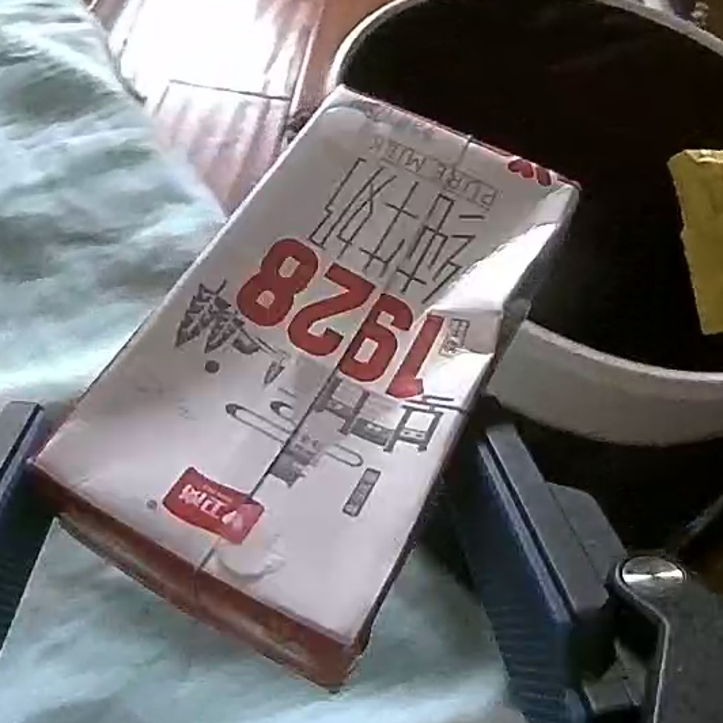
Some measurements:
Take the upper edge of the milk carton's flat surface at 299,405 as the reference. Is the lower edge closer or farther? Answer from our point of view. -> closer
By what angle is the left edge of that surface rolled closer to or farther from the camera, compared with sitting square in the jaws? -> 2 degrees farther from the camera
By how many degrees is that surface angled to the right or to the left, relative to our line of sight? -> 2 degrees to the right
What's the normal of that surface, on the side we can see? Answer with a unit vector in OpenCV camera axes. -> x=0.09, y=-0.49, z=-0.87
